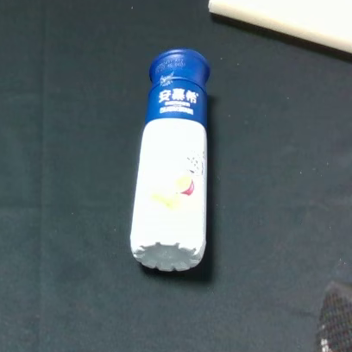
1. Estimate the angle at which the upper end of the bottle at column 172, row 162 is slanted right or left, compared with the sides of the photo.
4° right
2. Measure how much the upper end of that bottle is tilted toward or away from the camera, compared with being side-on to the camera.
38° away
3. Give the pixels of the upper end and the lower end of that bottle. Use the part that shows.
column 181, row 49 and column 164, row 270
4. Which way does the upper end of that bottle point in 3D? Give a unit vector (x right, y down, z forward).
(0.05, -0.82, 0.57)
